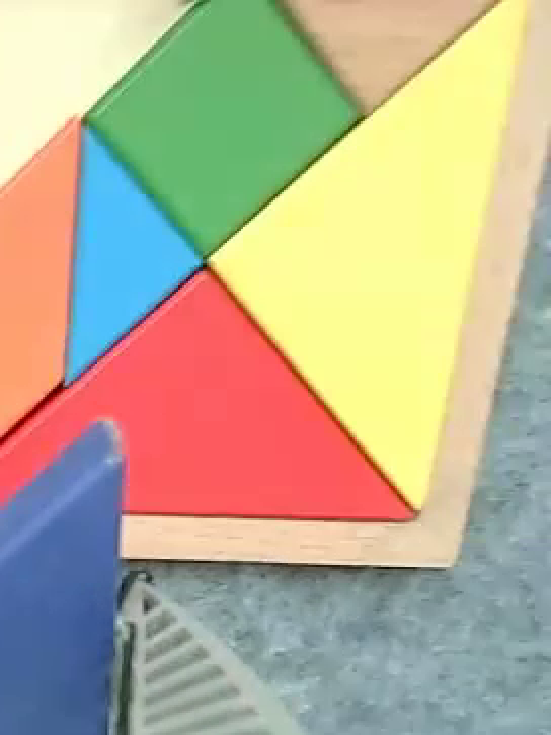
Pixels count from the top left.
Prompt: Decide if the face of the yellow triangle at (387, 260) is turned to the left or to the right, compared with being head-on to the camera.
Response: right

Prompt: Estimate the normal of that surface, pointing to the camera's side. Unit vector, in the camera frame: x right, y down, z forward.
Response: (0.34, 0.16, -0.93)

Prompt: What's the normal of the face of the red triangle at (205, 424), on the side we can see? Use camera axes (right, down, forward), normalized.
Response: (0.30, 0.16, -0.94)

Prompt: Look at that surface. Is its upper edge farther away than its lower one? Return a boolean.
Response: false

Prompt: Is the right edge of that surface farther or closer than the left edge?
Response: farther

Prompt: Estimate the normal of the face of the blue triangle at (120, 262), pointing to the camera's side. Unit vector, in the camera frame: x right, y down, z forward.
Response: (0.31, 0.15, -0.94)

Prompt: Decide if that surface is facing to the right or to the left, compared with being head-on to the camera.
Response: right

